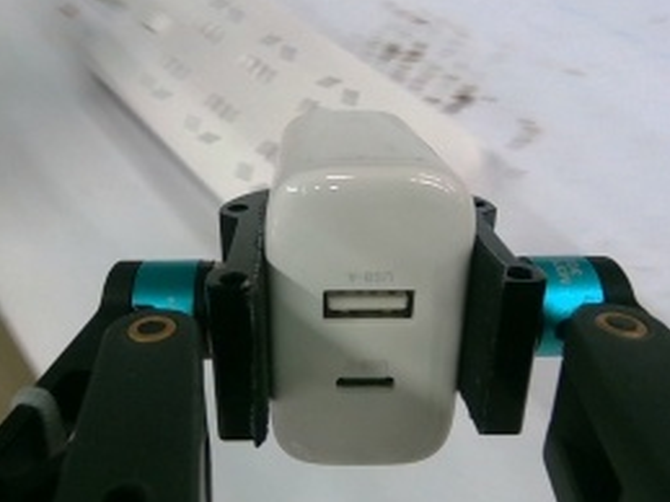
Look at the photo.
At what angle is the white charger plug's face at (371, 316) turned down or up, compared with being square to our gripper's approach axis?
0°
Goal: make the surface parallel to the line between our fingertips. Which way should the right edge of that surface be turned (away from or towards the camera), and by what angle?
0°
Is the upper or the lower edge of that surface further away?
Lower
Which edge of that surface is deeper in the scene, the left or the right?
Right
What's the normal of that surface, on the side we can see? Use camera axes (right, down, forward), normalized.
(0.07, 0.32, -0.94)
